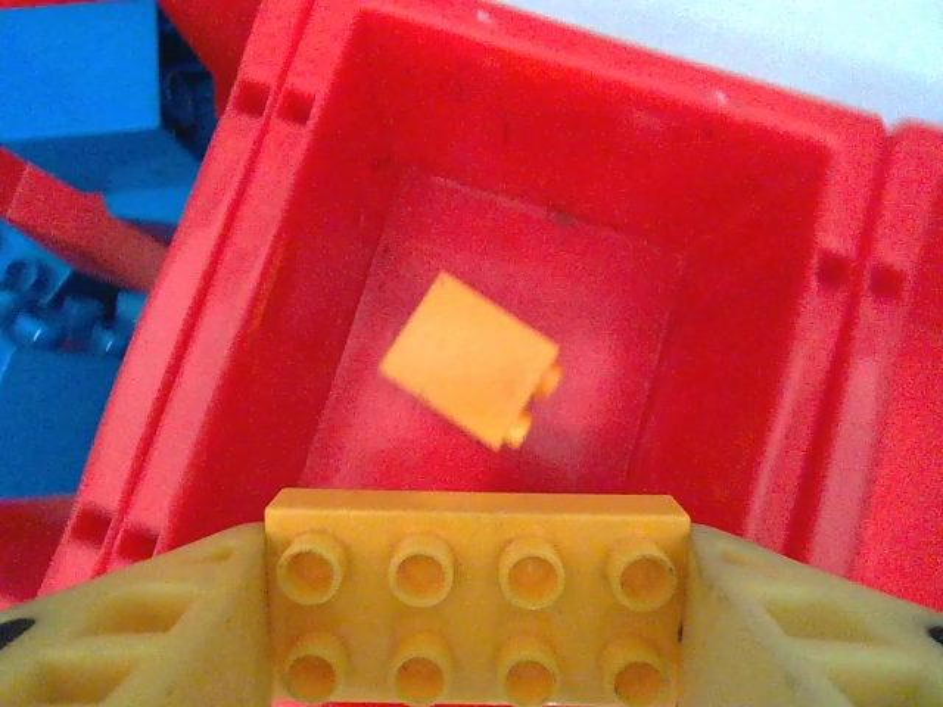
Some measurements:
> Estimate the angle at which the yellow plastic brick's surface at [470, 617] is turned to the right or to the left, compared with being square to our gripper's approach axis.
1 degree right
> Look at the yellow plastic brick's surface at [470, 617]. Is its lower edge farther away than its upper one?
Yep
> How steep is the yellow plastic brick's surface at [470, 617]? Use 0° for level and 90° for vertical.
10 degrees
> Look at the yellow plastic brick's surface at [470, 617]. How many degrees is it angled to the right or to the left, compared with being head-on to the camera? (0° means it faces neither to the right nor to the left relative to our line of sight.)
0 degrees
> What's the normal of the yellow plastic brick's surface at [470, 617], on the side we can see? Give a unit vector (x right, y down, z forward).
x=0.00, y=0.07, z=-1.00
